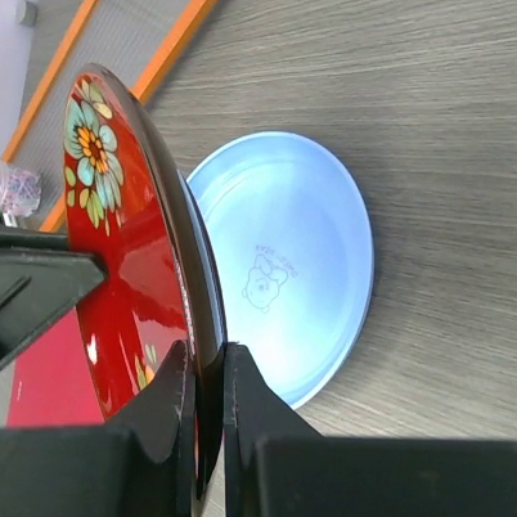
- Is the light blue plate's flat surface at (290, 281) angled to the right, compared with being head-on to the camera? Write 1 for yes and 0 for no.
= 0
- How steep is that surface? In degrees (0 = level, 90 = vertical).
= 2 degrees
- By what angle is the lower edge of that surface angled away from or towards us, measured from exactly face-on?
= Towards by 5 degrees
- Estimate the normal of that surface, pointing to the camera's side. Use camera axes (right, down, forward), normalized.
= (-0.67, -0.10, -0.73)
